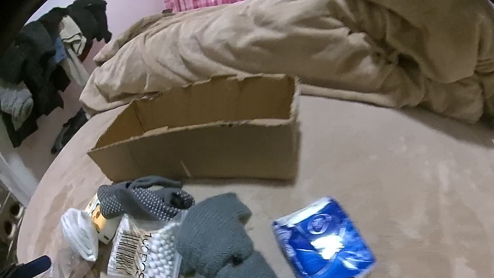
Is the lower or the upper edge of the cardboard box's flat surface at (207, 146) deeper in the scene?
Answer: The lower edge.
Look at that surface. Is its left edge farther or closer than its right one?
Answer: Farther.
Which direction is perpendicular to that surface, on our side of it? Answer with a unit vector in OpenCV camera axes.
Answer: x=-0.17, y=0.62, z=-0.76
